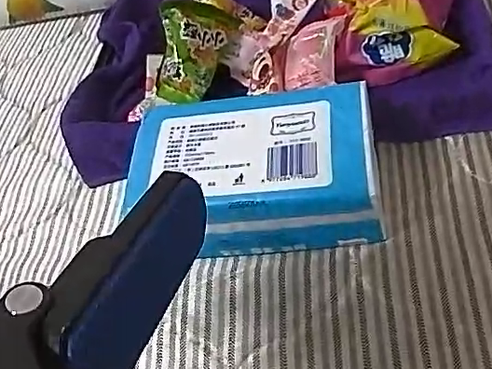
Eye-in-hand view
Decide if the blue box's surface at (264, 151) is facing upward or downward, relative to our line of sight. up
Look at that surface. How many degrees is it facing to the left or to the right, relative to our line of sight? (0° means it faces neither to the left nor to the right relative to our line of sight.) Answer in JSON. {"direction": "left", "degrees": 20}
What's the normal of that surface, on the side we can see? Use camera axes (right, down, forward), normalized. [-0.30, -0.55, -0.78]
